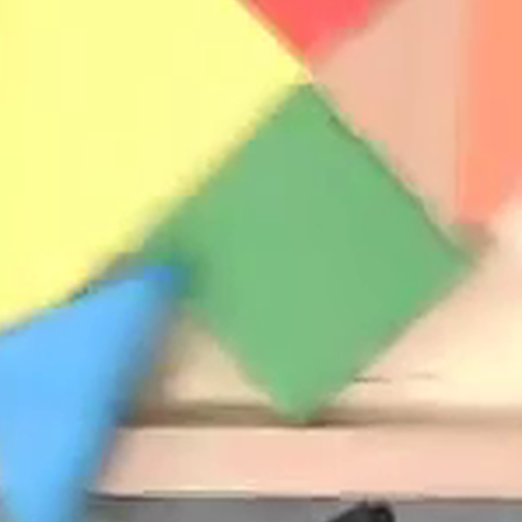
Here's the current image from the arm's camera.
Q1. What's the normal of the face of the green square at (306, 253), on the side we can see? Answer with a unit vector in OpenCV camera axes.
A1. (-0.17, -0.08, -0.98)

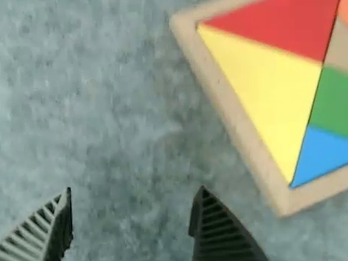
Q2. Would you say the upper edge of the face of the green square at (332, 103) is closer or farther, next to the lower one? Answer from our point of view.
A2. farther

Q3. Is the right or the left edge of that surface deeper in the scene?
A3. right

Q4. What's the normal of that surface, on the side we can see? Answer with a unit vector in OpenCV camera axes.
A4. (0.18, -0.25, -0.95)

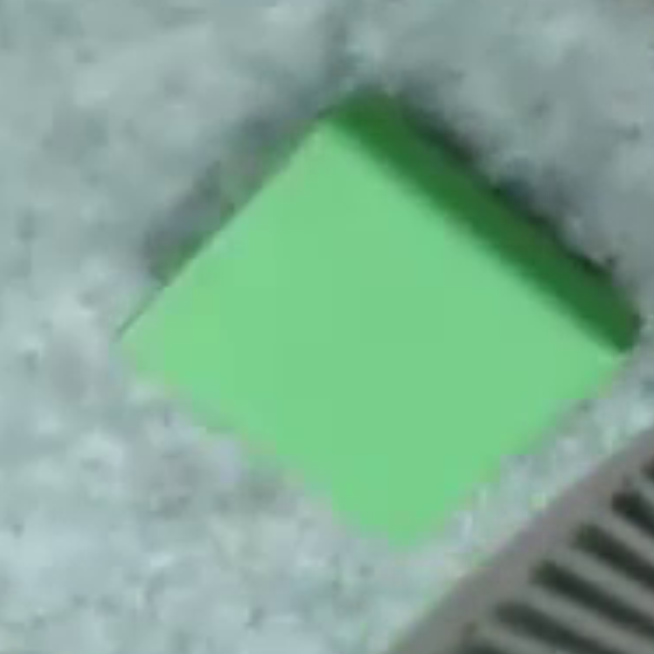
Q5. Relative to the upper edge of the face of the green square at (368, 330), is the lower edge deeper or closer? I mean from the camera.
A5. deeper

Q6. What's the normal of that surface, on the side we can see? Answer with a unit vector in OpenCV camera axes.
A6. (-0.37, 0.56, -0.74)

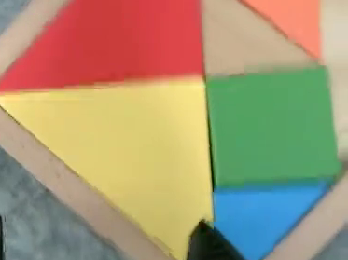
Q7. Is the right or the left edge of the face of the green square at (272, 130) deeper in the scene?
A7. right

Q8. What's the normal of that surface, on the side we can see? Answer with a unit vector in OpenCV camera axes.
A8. (0.15, -0.01, -0.99)

